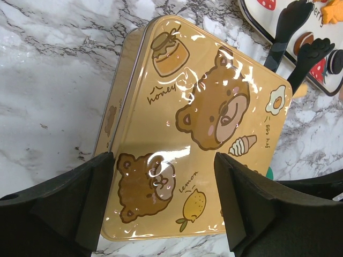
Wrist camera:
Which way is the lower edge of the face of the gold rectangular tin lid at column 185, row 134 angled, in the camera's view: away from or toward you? away
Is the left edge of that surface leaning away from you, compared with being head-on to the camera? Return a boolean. false
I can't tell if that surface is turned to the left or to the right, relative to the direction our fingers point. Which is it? right
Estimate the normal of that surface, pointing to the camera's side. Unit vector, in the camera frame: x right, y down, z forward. [0.49, 0.22, -0.84]
